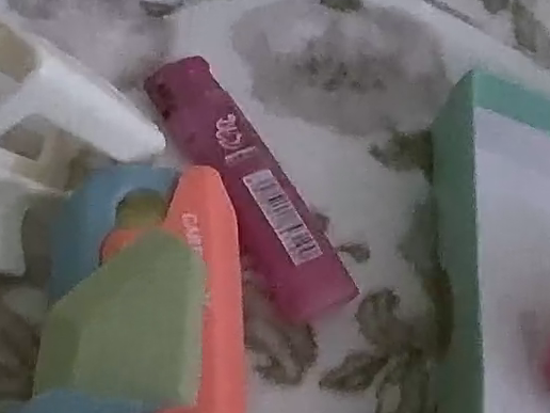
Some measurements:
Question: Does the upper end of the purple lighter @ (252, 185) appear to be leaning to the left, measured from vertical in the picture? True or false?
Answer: True.

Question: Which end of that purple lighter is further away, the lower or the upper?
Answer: The upper end.

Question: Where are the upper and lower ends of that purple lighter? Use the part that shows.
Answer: (170, 60) and (327, 314)

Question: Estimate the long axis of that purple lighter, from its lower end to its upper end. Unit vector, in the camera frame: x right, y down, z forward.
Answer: [-0.49, -0.80, 0.34]

